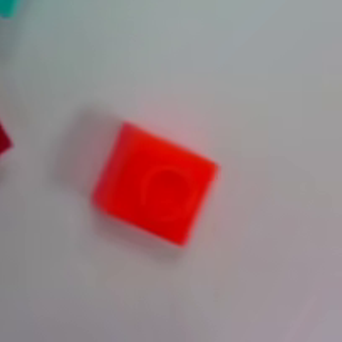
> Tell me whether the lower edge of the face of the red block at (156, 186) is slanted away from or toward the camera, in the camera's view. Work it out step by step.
Normal (right, down, forward): (0.14, 0.17, -0.98)
Result: Away.
